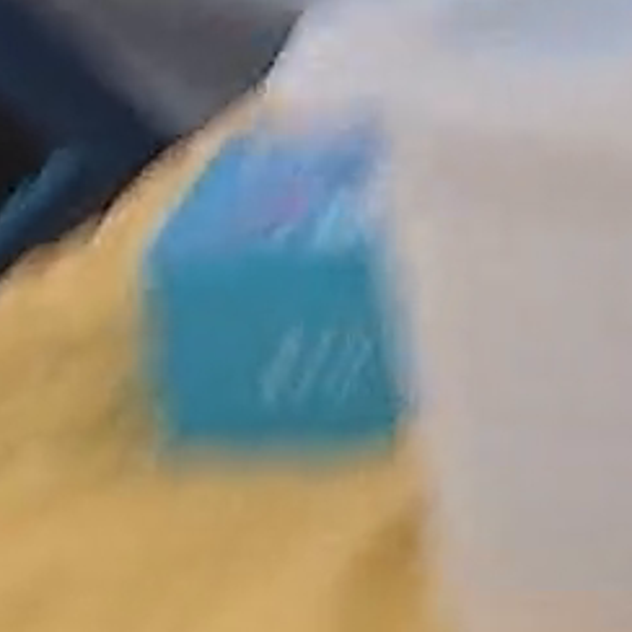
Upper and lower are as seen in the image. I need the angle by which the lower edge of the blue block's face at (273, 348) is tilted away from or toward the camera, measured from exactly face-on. Away by 16°
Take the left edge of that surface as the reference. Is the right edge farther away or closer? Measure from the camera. Closer
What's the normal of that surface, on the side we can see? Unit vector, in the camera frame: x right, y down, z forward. [-0.26, 0.24, -0.94]
